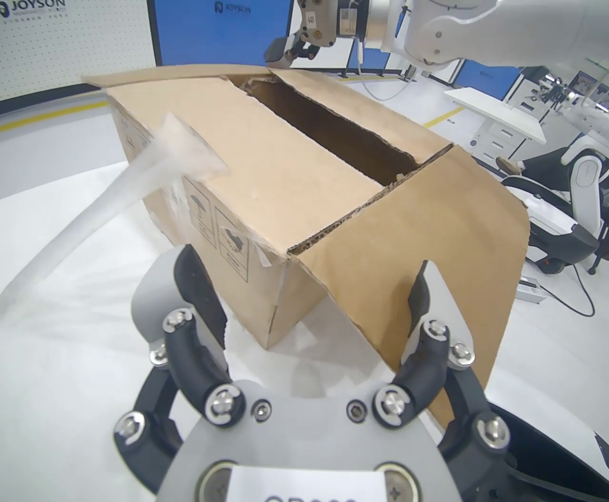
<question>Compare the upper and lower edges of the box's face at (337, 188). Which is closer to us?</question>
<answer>The lower edge</answer>
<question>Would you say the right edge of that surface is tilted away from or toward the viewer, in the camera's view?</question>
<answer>Away from the viewer</answer>
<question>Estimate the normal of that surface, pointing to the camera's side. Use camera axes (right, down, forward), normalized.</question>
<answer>[0.22, -0.59, -0.78]</answer>
